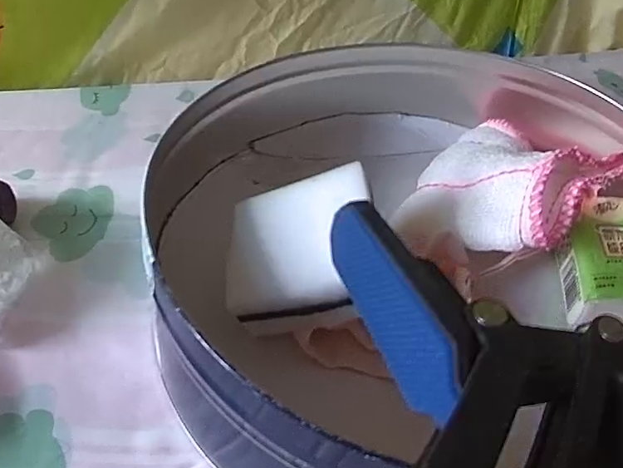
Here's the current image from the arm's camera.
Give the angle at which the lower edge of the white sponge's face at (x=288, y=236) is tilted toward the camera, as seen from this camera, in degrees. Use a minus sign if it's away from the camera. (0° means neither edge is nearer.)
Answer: 33
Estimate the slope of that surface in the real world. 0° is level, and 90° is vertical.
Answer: 28°
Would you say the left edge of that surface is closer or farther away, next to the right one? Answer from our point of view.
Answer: farther away
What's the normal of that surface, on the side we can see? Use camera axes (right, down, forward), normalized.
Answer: (-0.30, -0.52, -0.80)
